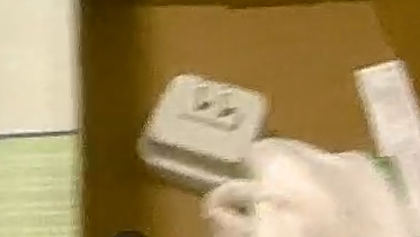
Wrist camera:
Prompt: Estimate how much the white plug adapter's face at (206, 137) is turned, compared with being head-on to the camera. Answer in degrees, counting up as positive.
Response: 42

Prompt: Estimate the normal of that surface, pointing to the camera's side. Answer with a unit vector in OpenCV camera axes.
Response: (0.10, -0.69, -0.72)

